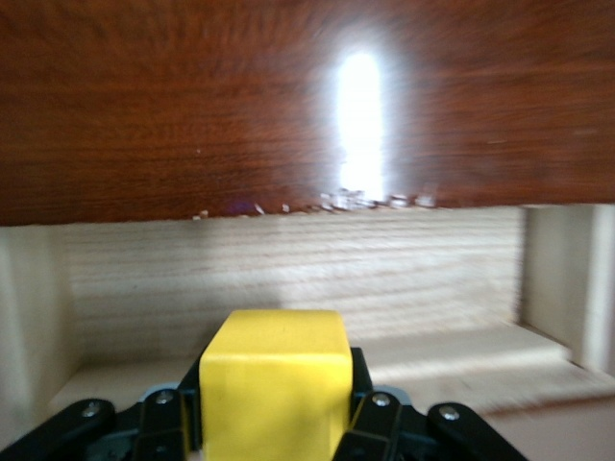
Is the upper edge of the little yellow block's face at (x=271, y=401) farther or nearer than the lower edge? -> nearer
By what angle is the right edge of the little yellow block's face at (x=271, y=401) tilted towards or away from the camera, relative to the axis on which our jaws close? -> away by 2 degrees
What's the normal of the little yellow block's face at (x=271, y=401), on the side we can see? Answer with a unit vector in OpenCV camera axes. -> x=0.04, y=0.08, z=-1.00
